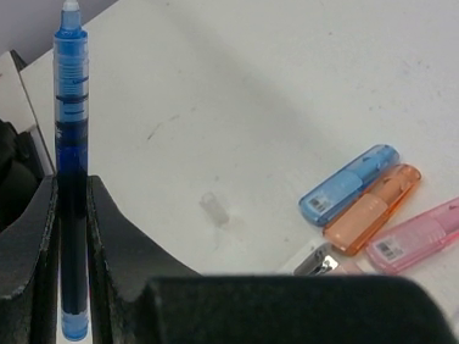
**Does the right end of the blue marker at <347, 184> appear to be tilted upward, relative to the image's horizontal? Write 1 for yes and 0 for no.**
1

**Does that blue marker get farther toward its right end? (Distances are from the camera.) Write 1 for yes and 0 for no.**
1

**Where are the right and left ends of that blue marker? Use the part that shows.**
<391, 147> and <305, 218>

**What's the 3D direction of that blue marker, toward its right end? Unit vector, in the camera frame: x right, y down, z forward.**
(0.75, -0.63, 0.19)

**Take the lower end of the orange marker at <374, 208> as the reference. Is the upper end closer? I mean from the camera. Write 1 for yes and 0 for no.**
0

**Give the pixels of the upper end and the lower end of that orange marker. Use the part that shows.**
<414, 167> and <336, 246>

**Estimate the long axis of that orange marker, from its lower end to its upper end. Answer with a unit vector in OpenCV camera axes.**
(0.69, -0.68, 0.24)

